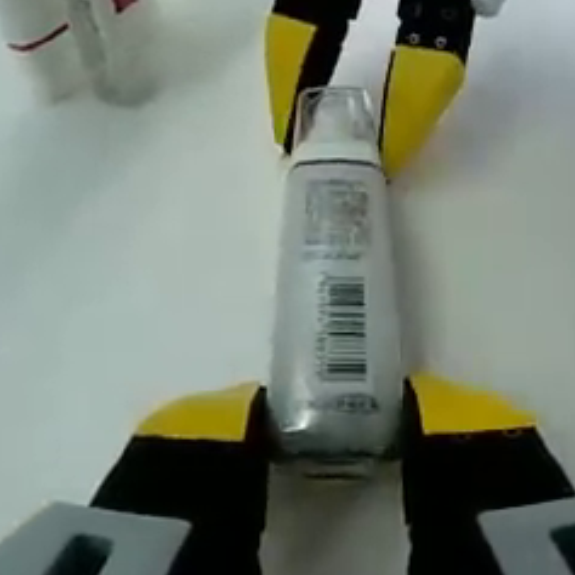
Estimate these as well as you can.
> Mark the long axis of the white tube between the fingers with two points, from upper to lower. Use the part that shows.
(339, 88) and (335, 476)
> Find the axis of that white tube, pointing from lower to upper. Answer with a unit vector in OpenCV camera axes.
x=0.07, y=-0.83, z=0.55
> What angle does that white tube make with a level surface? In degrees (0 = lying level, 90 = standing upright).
1 degree.
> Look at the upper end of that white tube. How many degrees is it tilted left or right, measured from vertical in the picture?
1 degree right.
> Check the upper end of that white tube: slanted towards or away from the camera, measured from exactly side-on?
Away.
